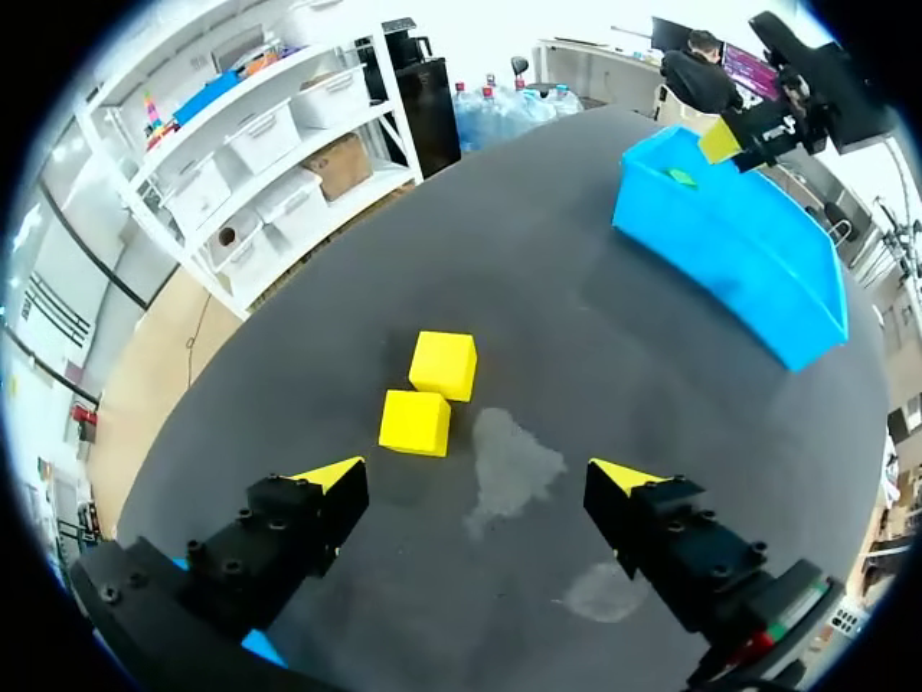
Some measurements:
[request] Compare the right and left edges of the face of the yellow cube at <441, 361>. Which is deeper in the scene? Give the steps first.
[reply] Normal (right, down, forward): x=-0.14, y=-0.42, z=-0.90
Result: the left edge
